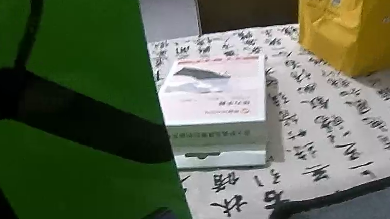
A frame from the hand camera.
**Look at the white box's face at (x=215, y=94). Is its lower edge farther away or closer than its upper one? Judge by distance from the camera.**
Closer.

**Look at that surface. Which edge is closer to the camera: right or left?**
Right.

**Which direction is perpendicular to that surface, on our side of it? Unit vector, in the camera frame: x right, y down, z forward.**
[-0.14, -0.86, -0.50]

